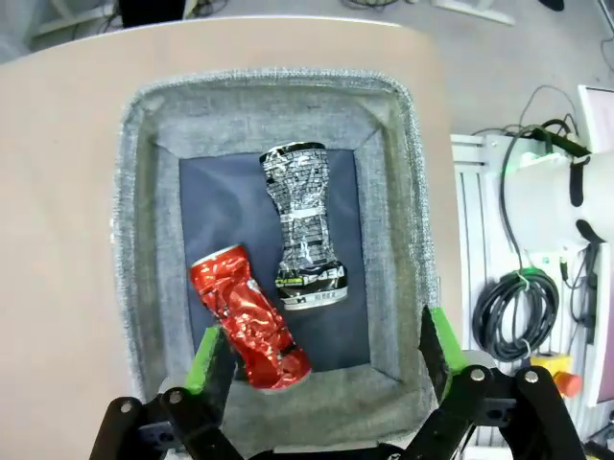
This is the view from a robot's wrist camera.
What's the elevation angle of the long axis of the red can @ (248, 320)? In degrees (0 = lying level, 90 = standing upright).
4°
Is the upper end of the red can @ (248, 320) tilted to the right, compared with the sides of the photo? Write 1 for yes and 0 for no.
0
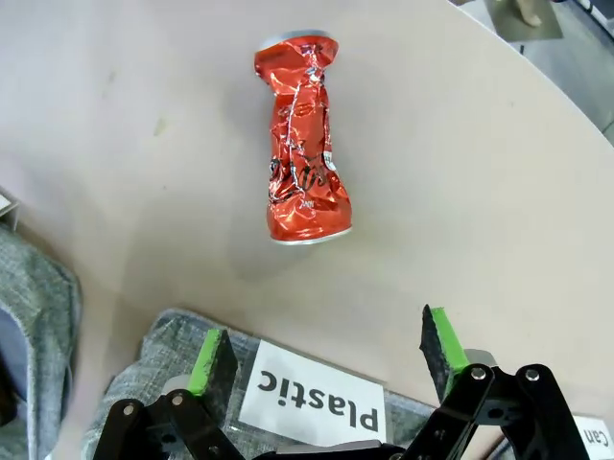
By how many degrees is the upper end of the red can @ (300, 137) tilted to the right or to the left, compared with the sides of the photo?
left by 6°
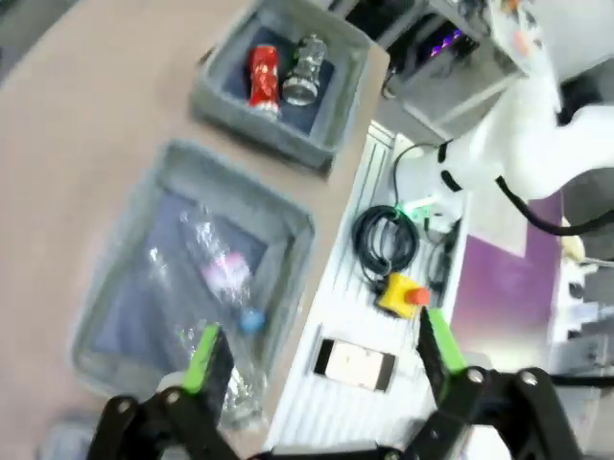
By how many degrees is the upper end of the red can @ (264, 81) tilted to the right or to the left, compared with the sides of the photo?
left by 1°
